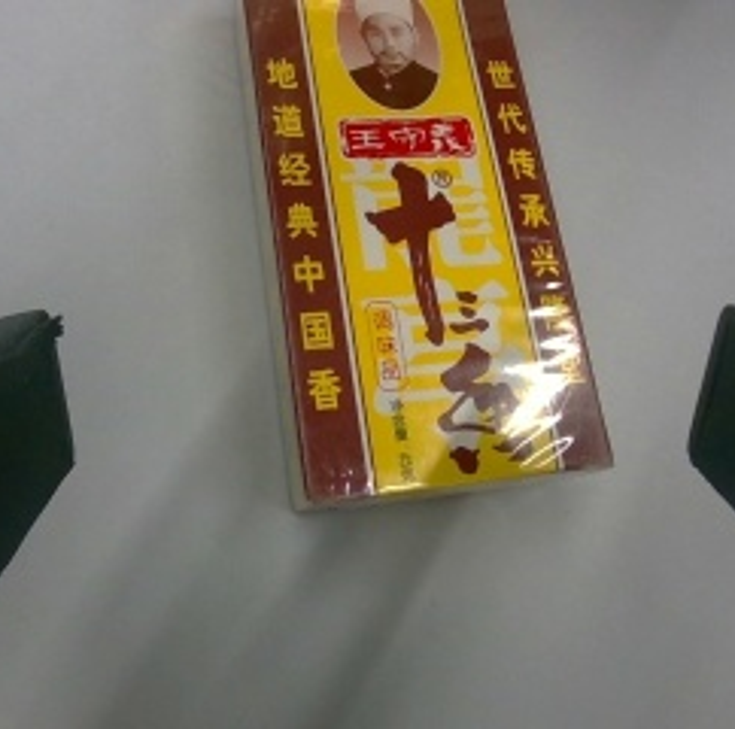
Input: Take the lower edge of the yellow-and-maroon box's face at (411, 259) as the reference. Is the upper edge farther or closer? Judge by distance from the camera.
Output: Farther
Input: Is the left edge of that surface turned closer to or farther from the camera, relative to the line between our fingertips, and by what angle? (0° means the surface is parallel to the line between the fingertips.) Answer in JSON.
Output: {"direction": "closer", "degrees": 10}
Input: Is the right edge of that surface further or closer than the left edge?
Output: Further
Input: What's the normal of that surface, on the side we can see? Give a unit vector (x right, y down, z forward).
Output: [0.22, -0.26, -0.94]
